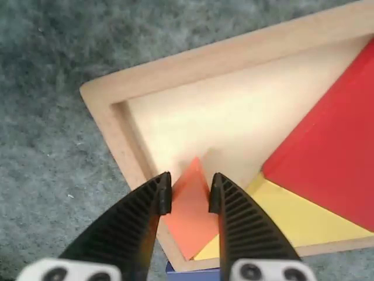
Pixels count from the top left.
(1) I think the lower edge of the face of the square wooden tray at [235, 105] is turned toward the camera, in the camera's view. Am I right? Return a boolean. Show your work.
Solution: Normal (right, down, forward): x=-0.05, y=0.52, z=-0.85
Result: False
